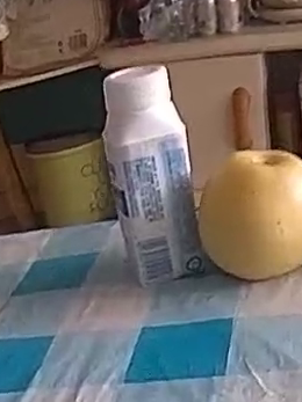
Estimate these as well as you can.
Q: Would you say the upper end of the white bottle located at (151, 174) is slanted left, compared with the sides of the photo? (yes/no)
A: yes
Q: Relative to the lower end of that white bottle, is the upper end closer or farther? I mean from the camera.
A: closer
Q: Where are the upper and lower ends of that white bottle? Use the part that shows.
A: (133, 67) and (172, 281)
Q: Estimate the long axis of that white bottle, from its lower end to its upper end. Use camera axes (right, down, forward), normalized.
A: (-0.20, -0.94, -0.28)
